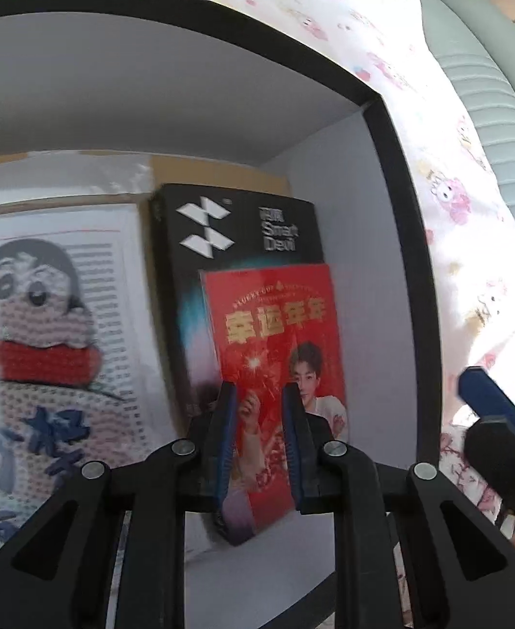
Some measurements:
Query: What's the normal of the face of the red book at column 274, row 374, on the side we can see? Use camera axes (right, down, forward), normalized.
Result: (0.65, -0.05, -0.76)
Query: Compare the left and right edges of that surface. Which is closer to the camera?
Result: The left edge.
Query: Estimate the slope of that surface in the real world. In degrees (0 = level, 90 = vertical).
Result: 2°.
